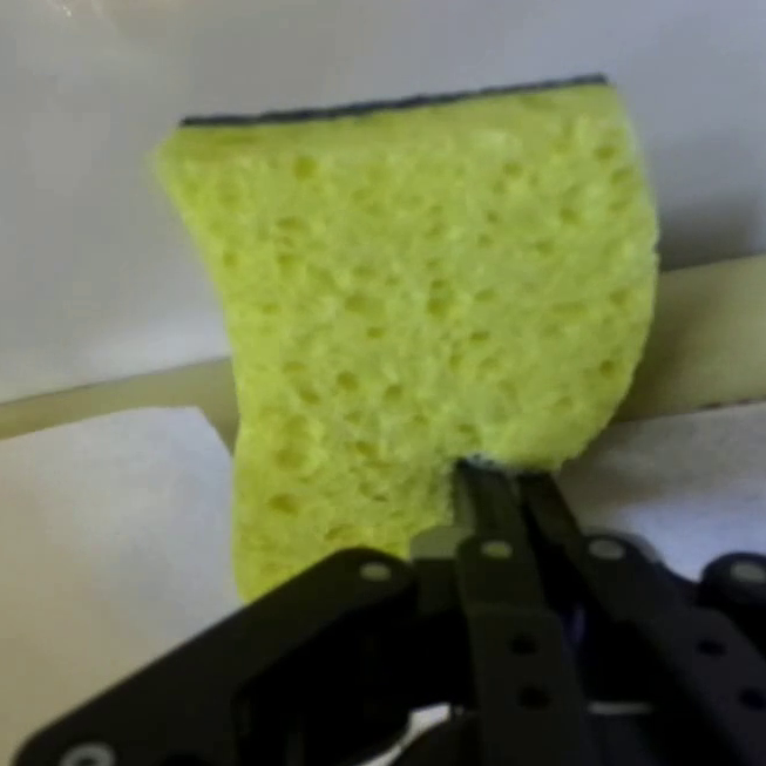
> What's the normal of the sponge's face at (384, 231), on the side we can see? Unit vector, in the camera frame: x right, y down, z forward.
(0.04, 0.48, -0.88)
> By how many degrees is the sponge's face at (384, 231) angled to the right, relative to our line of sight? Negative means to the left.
2
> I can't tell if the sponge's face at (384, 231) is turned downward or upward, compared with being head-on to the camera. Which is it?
Downward.
